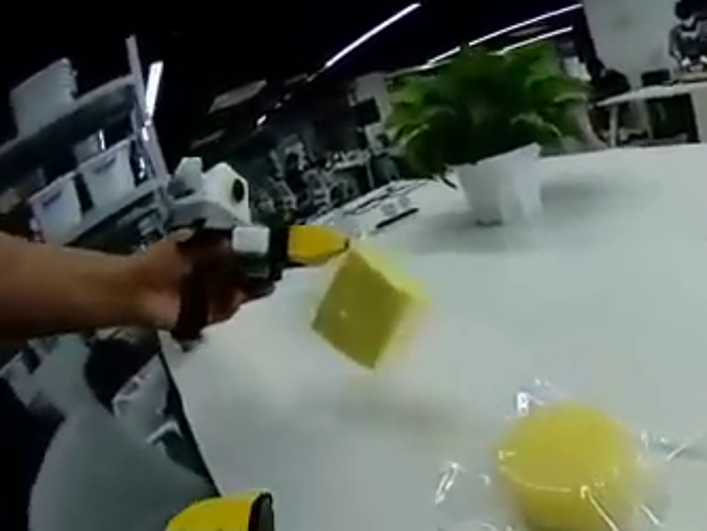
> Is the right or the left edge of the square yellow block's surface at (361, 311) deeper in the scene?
The left edge.
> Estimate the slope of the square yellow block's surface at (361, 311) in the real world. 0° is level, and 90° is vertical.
67°.
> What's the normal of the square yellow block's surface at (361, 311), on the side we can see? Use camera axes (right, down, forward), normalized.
[-0.54, 0.04, -0.84]
